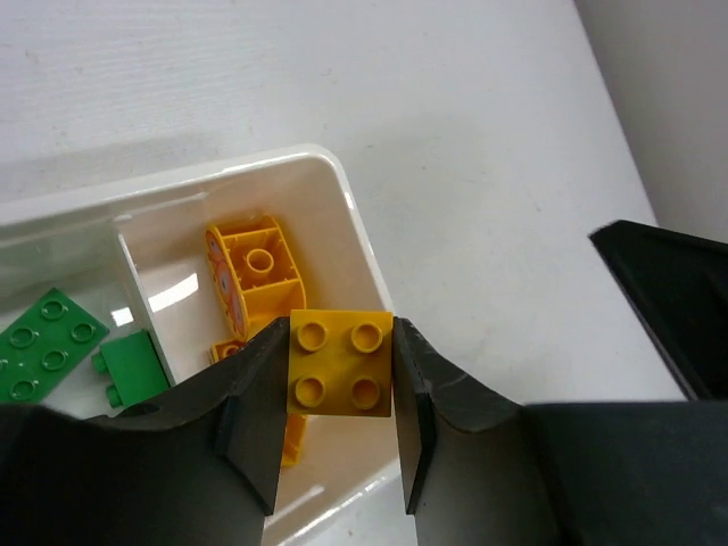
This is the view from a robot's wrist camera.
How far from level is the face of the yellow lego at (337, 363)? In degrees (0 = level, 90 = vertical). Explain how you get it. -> Normal (right, down, forward): [0.01, -0.16, -0.99]
Up: [0.48, -0.17, -0.86]
Result: 28 deg
